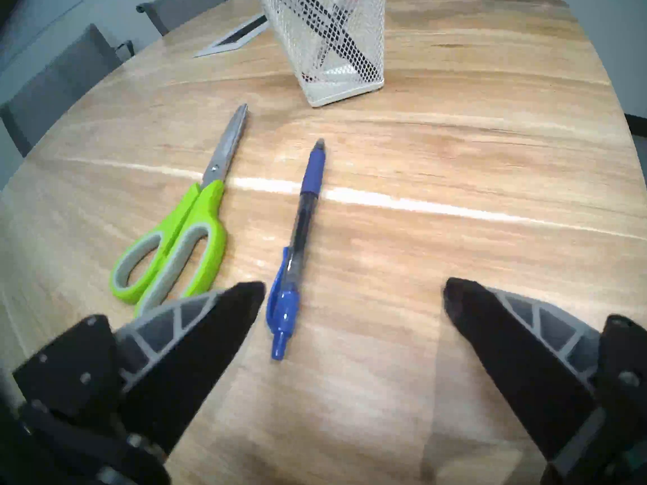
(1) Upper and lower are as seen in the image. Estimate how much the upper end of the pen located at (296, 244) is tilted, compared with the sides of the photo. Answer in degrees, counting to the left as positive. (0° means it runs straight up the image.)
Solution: -13
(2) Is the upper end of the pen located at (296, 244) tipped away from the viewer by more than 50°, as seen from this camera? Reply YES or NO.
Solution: NO
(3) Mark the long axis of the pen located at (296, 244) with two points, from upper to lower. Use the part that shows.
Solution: (322, 139) and (271, 359)
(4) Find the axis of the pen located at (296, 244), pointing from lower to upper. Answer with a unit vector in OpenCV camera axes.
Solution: x=0.15, y=-0.87, z=0.48
